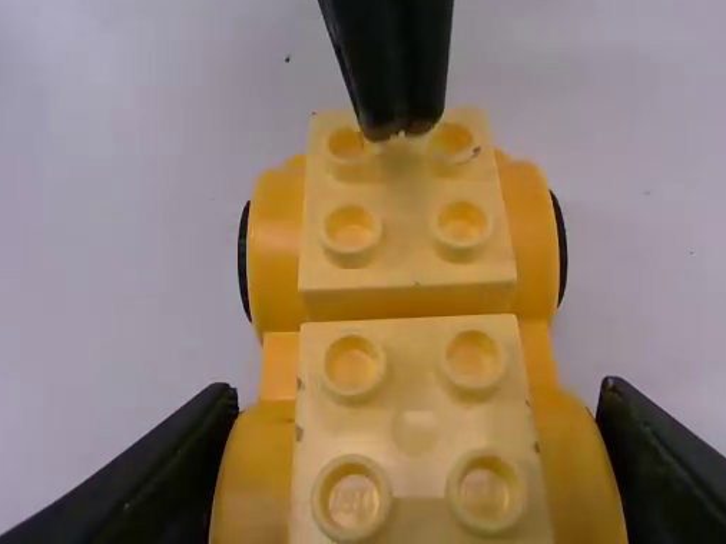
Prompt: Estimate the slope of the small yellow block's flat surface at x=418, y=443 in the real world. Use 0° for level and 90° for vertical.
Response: 1 deg

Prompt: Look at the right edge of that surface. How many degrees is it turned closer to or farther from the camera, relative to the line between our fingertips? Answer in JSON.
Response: {"direction": "none", "degrees": 0}

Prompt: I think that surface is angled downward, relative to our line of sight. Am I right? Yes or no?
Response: No

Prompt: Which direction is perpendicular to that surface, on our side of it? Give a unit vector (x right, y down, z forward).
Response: x=-0.09, y=-0.46, z=-0.88

